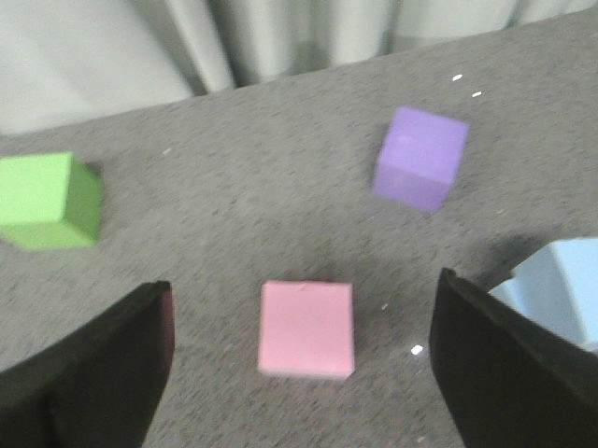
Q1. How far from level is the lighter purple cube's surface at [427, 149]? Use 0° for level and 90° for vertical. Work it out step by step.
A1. Normal (right, down, forward): x=-0.03, y=-0.36, z=-0.93
Up: x=-0.03, y=-0.37, z=-0.93
Result: 1 degree.

